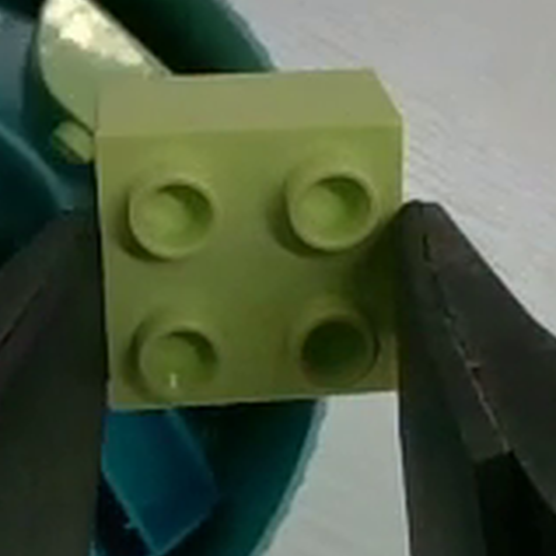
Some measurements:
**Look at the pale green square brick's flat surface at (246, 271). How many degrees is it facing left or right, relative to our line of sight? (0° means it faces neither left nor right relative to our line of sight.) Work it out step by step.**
Normal (right, down, forward): x=0.06, y=0.39, z=-0.92
Result: Right by 3 degrees

